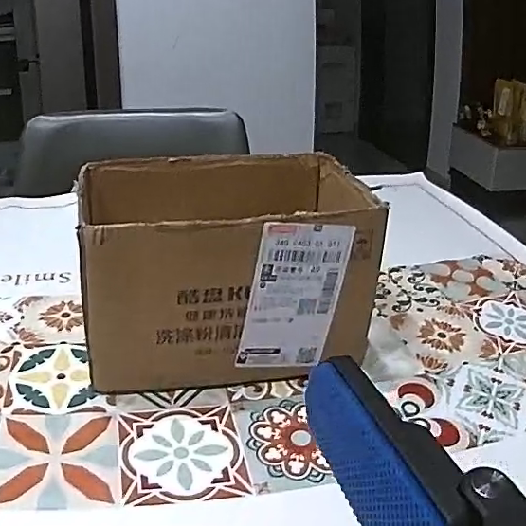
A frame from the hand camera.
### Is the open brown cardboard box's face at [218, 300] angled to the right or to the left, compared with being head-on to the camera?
Right.

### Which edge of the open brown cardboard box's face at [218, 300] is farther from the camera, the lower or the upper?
Lower.

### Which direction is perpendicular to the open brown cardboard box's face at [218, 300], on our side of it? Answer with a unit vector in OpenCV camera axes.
[0.25, 0.47, -0.85]

